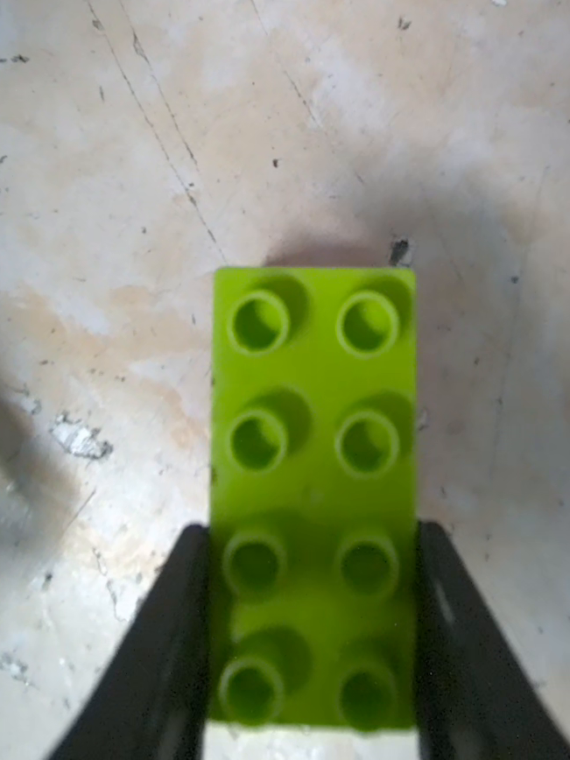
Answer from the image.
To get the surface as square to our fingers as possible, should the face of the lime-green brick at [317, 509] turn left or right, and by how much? Turn it left by 1°.
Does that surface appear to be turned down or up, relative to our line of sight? Down.
